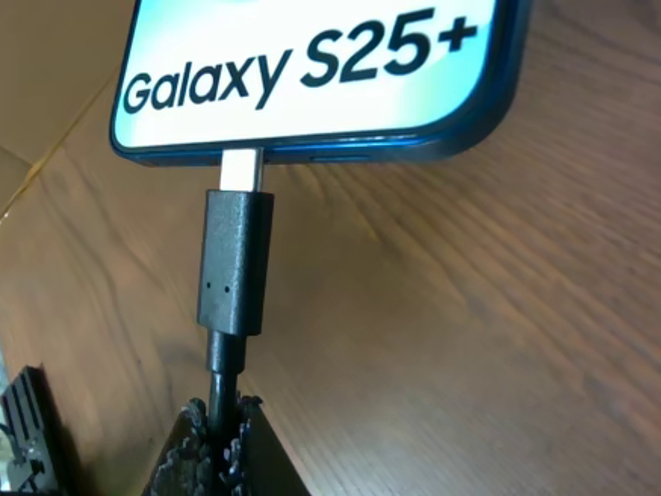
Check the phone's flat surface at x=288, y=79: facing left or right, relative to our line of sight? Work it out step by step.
Normal (right, down, forward): (-0.34, -0.19, -0.92)
Result: left

